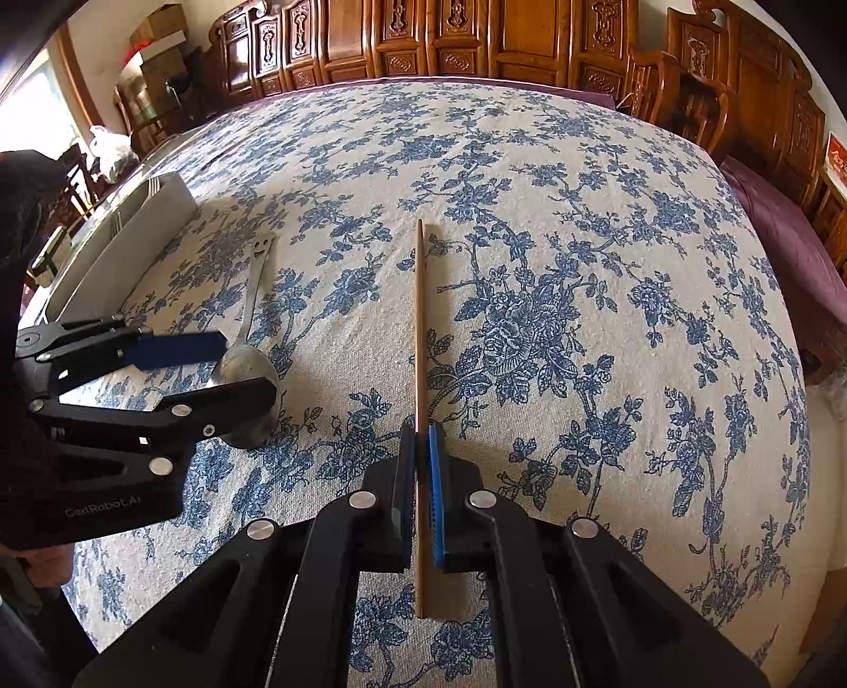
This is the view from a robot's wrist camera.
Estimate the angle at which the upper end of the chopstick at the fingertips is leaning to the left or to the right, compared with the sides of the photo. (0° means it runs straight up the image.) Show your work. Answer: Ends: upper (419, 219); lower (423, 617)
Result: 1 degree left
